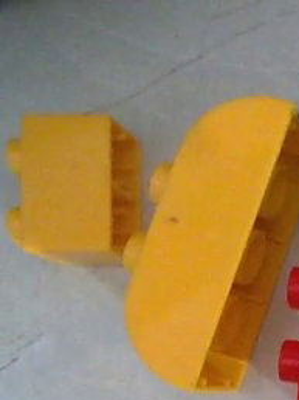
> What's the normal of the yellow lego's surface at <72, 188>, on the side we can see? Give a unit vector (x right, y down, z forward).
[-0.39, -0.29, -0.88]
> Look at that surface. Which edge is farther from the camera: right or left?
Left.
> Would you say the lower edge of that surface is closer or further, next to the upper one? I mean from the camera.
Closer.
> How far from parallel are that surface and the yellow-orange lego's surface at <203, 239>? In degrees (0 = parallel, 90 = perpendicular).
2°.
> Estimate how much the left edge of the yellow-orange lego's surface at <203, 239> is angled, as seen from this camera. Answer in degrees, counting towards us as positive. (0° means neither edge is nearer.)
-18
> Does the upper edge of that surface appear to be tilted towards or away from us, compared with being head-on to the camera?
Away.
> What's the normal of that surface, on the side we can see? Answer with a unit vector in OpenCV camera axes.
[-0.36, -0.26, -0.90]
